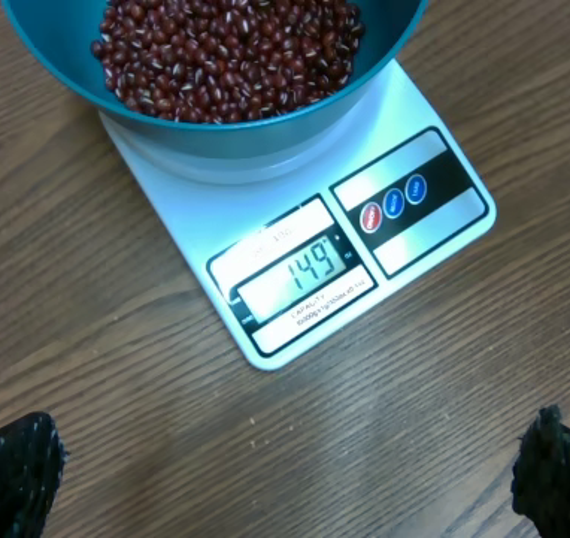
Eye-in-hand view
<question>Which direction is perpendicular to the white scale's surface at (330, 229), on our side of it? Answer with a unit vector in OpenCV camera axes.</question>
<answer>x=0.04, y=-0.14, z=-0.99</answer>
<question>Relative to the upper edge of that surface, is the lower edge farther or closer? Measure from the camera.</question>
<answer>closer</answer>
